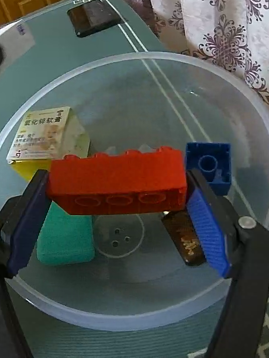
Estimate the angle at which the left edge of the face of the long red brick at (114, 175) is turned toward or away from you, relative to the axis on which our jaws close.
away by 10°
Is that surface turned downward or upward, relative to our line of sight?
up
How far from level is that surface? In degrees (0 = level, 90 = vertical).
10°
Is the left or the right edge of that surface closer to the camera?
right
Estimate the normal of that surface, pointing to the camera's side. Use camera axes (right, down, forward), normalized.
[-0.11, -0.36, -0.93]
